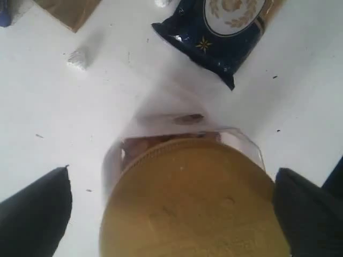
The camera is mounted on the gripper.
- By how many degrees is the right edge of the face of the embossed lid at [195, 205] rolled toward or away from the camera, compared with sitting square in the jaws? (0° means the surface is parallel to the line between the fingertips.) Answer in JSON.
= {"direction": "none", "degrees": 0}
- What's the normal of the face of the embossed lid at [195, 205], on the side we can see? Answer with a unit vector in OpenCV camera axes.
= x=0.01, y=0.03, z=-1.00
